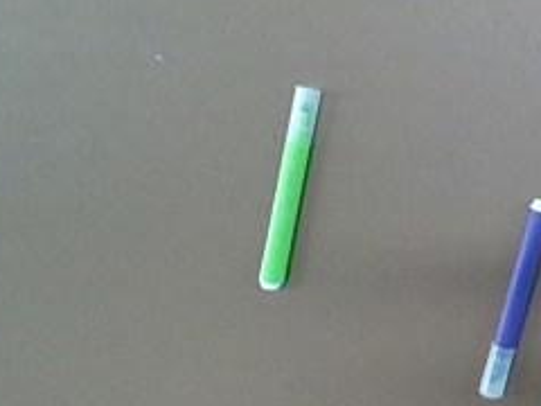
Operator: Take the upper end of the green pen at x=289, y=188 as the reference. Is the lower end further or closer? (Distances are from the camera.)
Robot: further
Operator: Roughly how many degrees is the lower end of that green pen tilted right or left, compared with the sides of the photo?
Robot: left by 11 degrees
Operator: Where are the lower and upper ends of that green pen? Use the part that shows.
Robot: x=269, y=290 and x=310, y=87
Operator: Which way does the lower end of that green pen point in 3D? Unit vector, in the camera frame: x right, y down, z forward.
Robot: x=-0.18, y=0.96, z=0.19
